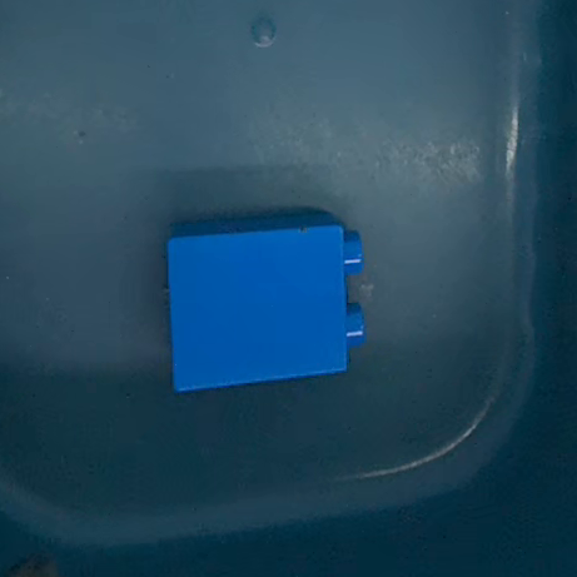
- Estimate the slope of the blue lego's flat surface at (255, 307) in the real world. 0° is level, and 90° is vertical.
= 2°
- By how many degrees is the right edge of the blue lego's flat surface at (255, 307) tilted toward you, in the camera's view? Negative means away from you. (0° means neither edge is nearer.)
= -4
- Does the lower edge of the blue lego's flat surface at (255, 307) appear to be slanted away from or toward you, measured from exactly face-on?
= away from me
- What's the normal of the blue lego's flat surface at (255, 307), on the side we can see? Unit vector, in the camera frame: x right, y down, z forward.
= x=0.11, y=0.21, z=-0.97
